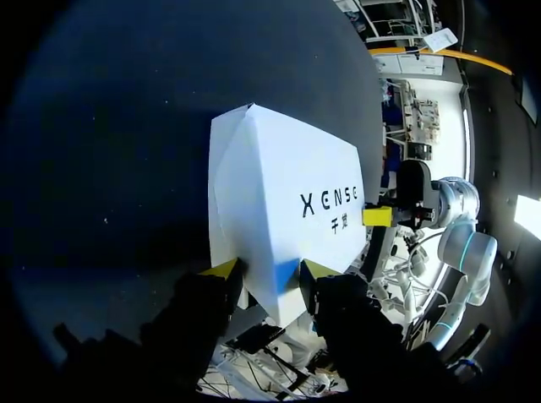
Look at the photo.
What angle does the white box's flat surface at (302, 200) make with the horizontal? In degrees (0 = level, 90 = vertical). 11 degrees
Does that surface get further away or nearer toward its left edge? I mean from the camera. Nearer
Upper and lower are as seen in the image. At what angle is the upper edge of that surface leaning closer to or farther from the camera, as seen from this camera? Farther from the camera by 3 degrees
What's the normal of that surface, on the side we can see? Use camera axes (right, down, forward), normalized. [0.71, -0.02, -0.71]
